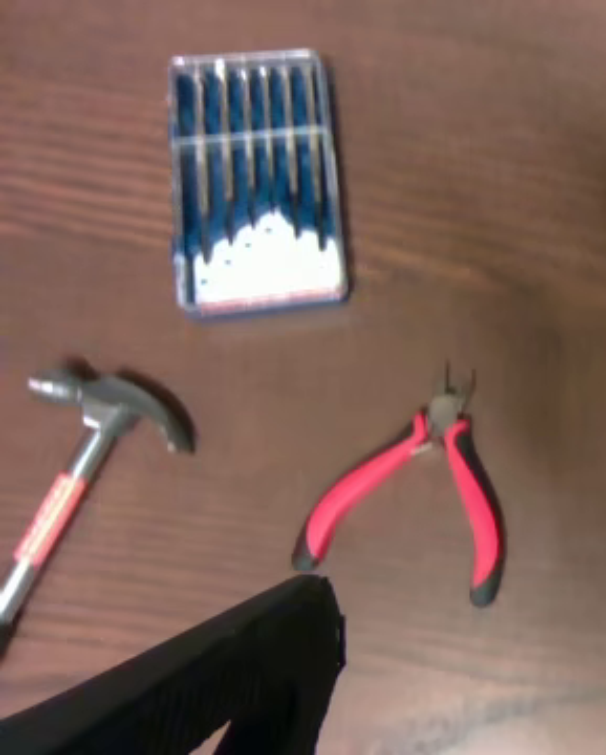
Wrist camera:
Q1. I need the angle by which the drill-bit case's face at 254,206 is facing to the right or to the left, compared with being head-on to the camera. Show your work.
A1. Normal (right, down, forward): [-0.34, -0.22, -0.91]
Result: left by 24 deg

